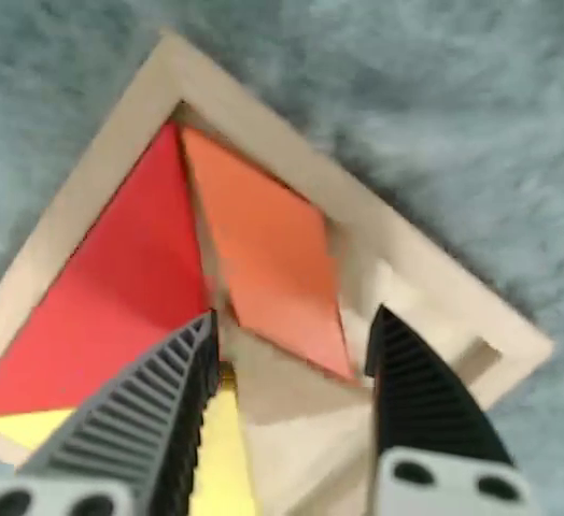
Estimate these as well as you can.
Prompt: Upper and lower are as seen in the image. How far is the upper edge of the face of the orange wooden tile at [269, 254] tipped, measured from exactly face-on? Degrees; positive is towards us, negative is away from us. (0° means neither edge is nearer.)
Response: 21

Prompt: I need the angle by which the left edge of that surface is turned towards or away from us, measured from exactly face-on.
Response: Towards us by 2°

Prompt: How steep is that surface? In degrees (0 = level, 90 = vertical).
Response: 2°

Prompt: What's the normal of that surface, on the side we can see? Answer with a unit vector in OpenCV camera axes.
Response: (0.06, 0.36, -0.93)

